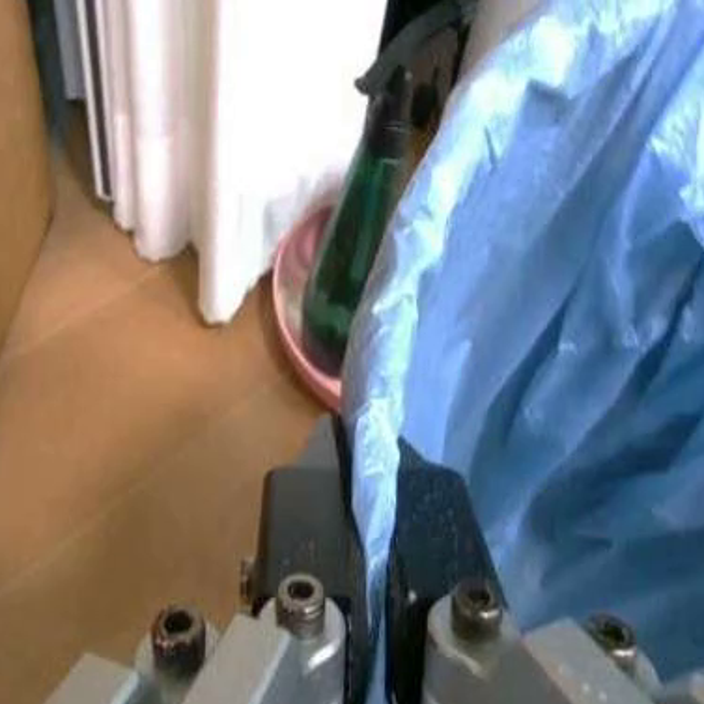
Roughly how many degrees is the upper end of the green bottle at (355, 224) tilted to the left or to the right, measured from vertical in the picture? 18 degrees right.
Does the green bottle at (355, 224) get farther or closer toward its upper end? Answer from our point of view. Closer.
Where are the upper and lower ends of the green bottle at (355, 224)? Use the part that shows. (405, 69) and (309, 363)
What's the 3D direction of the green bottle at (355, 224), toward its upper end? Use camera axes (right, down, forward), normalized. (0.37, -0.75, -0.55)
